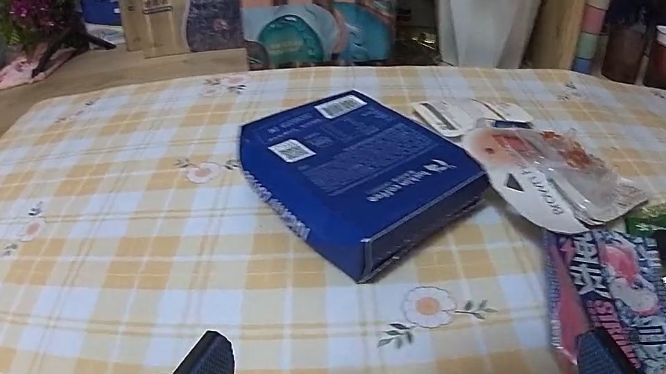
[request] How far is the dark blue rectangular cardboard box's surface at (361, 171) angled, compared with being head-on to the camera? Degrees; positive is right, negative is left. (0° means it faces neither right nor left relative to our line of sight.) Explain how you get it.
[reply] Normal (right, down, forward): [-0.06, -0.80, -0.60]
Result: -1
